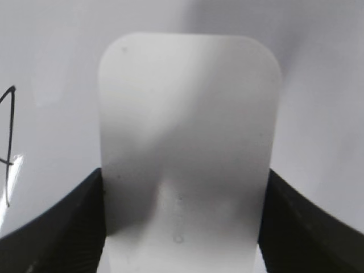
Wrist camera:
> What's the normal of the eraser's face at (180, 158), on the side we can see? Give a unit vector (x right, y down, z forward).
x=-0.08, y=0.32, z=-0.94
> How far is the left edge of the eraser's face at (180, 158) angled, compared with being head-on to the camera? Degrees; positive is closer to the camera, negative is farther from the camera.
-5
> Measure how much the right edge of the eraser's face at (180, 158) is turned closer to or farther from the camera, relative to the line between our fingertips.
6° closer
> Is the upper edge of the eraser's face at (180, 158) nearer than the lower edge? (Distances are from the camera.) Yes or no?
yes
